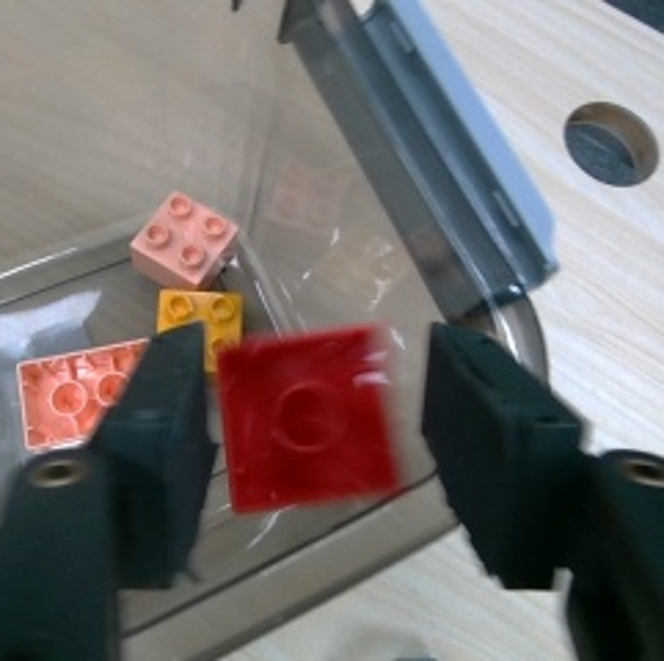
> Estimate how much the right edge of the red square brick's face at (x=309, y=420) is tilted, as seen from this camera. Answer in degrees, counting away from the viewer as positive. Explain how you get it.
Normal (right, down, forward): x=0.08, y=-0.17, z=-0.98
Result: 2
